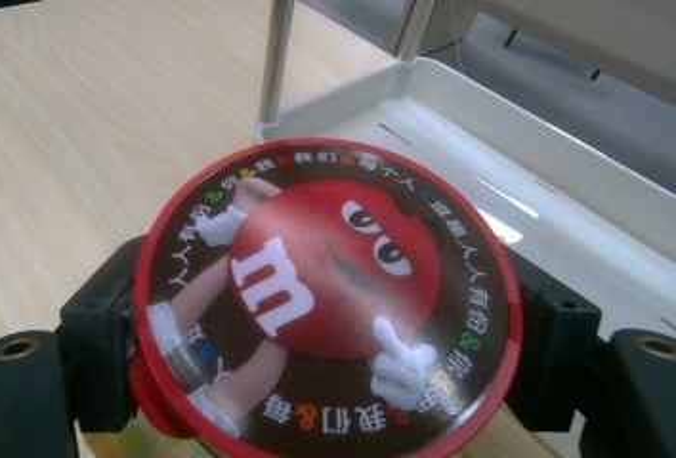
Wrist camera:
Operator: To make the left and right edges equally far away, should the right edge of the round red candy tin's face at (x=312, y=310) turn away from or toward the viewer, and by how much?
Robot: Turn it toward the viewer by 7 degrees.
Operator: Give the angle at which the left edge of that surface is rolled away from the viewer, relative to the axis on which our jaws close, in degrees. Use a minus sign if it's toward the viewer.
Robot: -1
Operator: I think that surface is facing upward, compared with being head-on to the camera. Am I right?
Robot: Yes.
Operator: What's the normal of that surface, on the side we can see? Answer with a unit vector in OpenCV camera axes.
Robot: (0.16, -0.54, -0.82)
